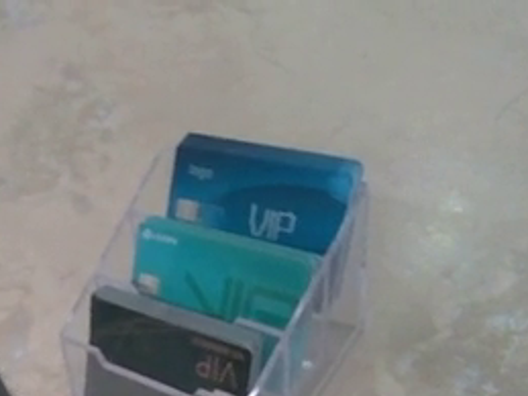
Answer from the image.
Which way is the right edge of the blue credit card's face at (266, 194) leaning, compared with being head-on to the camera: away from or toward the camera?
toward

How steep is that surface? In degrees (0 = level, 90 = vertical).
43°

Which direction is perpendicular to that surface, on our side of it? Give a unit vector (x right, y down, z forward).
[-0.50, -0.02, -0.87]

